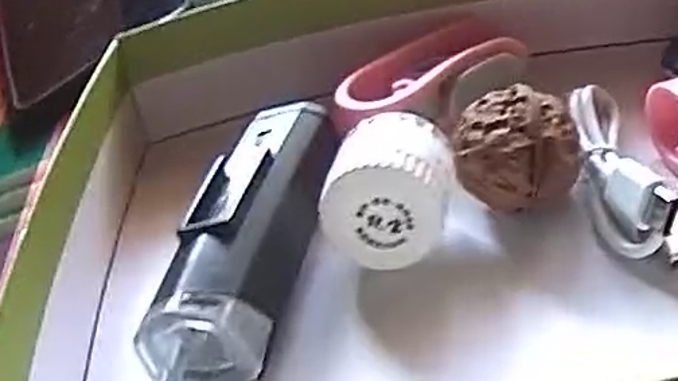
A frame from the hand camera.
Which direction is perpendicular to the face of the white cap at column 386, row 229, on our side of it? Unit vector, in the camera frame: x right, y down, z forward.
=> x=-0.19, y=0.56, z=-0.81
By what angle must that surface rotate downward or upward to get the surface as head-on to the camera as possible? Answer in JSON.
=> {"turn": "up", "degrees": 37}
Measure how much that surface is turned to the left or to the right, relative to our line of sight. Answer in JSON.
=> {"direction": "left", "degrees": 10}
